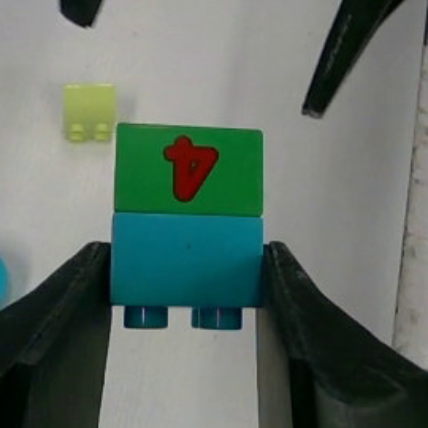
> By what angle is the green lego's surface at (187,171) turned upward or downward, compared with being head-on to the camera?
14° upward
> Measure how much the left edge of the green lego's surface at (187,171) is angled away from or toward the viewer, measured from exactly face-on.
5° toward the viewer
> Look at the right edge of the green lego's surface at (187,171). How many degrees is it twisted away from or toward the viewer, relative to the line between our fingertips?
6° away from the viewer
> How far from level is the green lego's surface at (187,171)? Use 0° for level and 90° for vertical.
6°
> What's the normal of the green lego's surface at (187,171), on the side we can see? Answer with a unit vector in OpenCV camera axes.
x=0.12, y=-0.17, z=-0.98
